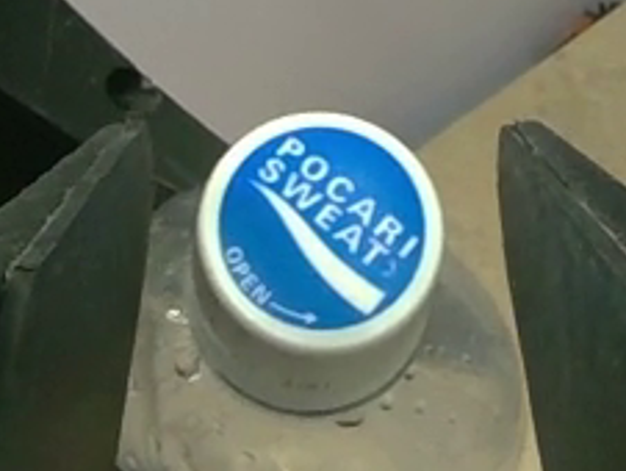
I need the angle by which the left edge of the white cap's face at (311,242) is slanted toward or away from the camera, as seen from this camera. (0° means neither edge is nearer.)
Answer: Toward by 2 degrees.
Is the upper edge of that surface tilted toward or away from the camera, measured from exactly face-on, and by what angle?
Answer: Away by 18 degrees.
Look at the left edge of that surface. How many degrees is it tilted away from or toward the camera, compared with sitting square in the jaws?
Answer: Toward by 3 degrees.
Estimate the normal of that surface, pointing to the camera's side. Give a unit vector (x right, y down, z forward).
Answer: [0.04, -0.31, -0.95]
